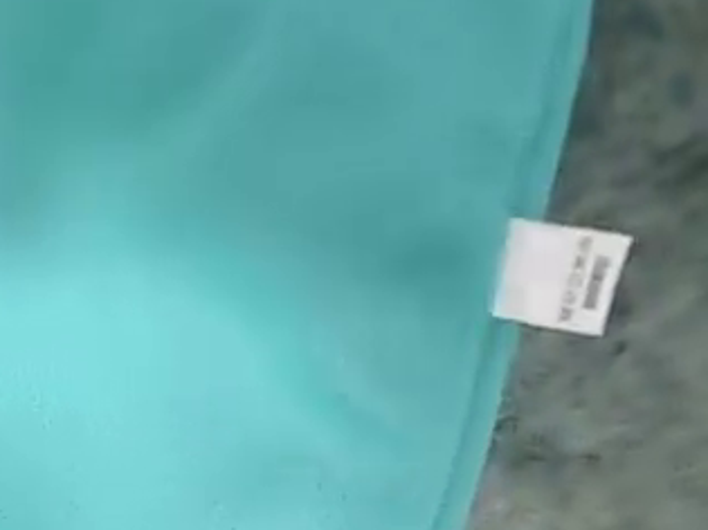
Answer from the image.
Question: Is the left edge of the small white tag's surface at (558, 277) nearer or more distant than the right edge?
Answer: nearer

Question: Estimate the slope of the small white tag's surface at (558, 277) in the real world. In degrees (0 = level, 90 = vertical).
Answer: 3 degrees

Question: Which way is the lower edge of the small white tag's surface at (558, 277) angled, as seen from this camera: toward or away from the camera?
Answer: away

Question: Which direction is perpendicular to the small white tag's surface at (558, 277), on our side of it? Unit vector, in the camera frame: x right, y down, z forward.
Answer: (0.24, 0.19, -0.95)

